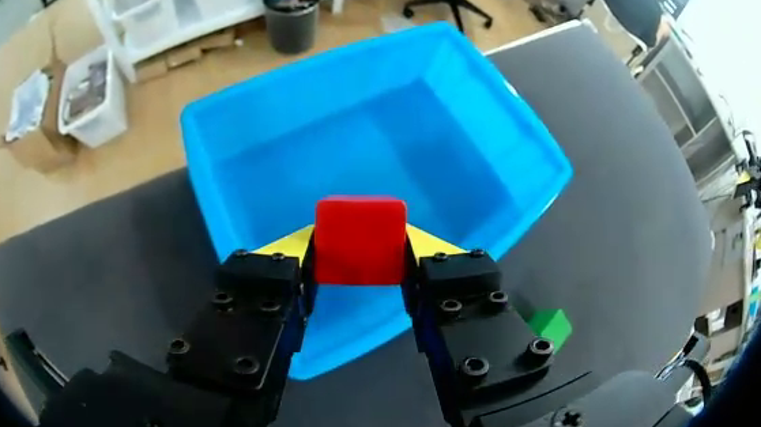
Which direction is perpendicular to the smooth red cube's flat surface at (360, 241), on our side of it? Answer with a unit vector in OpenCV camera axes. (0.05, 0.12, -0.99)
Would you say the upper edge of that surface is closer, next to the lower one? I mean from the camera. Yes
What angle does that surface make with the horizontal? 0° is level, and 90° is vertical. 23°
